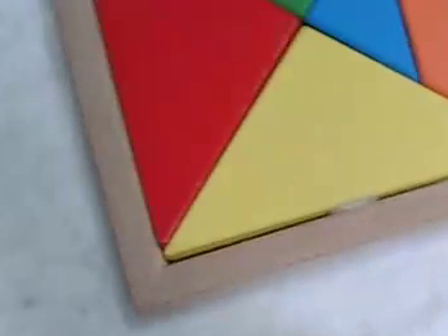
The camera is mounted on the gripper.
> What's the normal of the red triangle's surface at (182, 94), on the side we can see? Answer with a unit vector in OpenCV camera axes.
[-0.21, -0.34, -0.92]
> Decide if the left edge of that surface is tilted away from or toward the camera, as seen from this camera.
Away from the camera
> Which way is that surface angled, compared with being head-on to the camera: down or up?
Up
